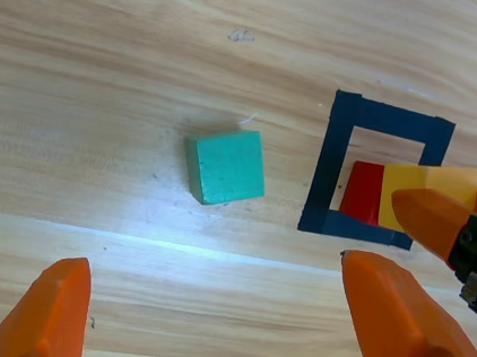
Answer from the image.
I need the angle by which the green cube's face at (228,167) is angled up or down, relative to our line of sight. Down by 7 degrees.
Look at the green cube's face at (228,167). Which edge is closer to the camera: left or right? The left edge.
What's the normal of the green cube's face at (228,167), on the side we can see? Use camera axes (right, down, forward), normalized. [0.28, 0.14, -0.95]
